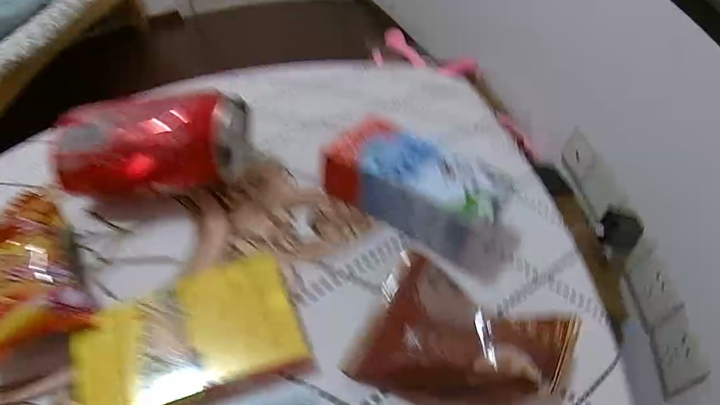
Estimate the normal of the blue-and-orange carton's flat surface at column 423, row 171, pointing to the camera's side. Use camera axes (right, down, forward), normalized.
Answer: (0.04, -0.72, -0.69)
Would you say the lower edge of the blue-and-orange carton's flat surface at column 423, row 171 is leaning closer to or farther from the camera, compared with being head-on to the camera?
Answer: closer to the camera
